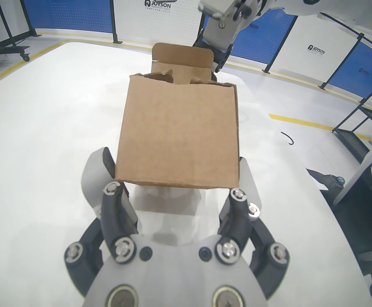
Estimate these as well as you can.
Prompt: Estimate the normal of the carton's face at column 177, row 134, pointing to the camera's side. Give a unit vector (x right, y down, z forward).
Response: (0.07, -0.22, -0.97)

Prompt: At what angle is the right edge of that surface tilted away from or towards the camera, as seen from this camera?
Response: 1 degree away from the camera.

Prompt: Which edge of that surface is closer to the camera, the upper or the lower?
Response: The lower edge.

